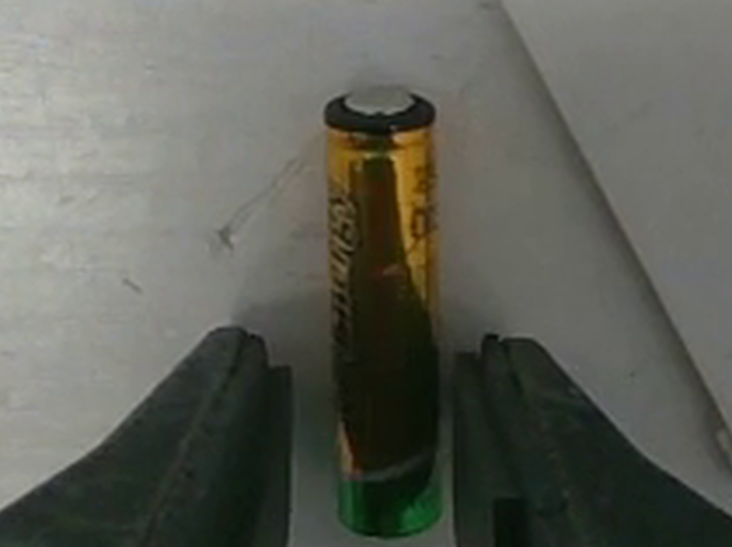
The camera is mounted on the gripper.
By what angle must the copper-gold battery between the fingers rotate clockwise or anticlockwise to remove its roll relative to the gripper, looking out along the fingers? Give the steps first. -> Ends: upper (378,88); lower (391,535)
Axis, lower to upper (right, down, forward): (-0.03, -0.91, -0.41)
Fingers: (0.01, -0.81, 0.59)
Result: Turn it 2 degrees clockwise.
